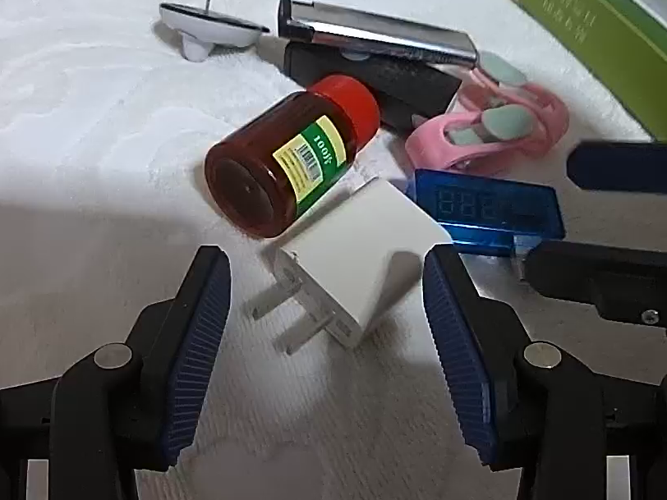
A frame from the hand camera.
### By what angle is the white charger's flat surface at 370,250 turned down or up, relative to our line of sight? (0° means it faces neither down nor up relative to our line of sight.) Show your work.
Normal (right, down, forward): (0.16, -0.39, -0.91)
Result: up by 23 degrees

